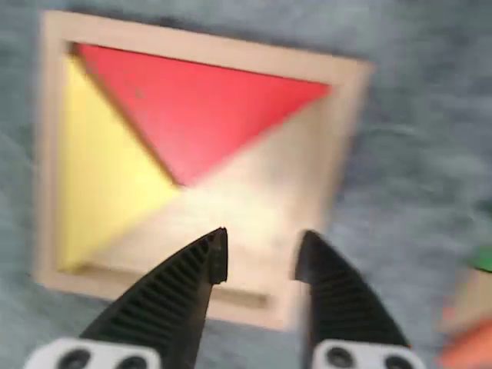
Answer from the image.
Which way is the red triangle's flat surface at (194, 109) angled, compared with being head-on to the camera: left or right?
left

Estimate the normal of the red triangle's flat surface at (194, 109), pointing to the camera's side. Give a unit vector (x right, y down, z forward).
(-0.10, 0.28, -0.95)

